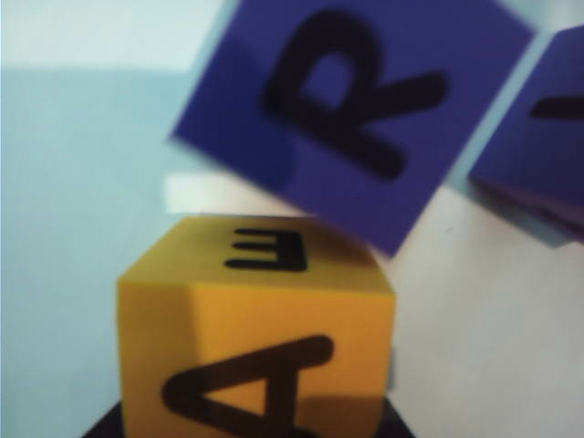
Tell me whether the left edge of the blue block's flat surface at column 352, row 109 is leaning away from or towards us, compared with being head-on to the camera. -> Towards.
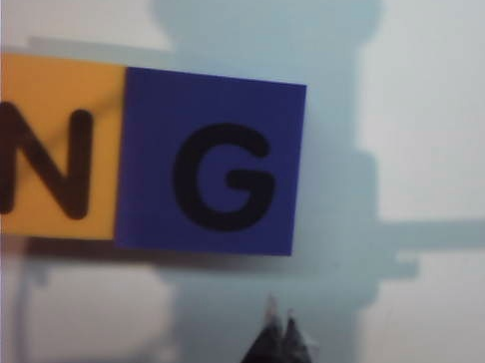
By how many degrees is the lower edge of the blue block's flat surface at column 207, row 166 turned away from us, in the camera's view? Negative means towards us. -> 7
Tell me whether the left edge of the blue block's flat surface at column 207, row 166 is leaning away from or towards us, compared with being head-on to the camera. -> Away.
